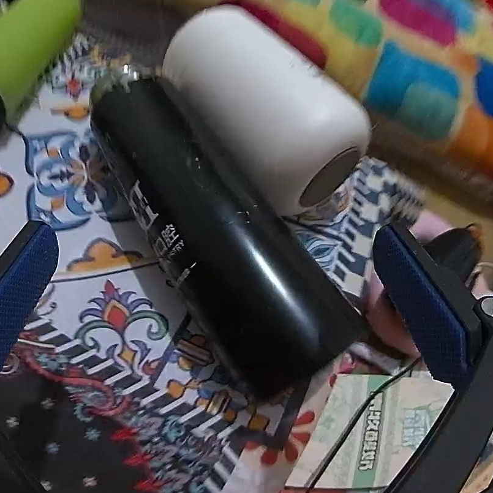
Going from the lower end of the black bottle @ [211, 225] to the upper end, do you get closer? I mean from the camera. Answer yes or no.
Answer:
No
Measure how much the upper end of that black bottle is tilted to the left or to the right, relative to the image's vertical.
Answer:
34 deg left
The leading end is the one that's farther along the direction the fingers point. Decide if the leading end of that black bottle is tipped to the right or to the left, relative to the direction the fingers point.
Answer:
Left
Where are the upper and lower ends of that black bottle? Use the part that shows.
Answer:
[114, 70] and [315, 372]
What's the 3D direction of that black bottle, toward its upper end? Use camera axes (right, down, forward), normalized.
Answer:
[-0.55, -0.79, 0.29]
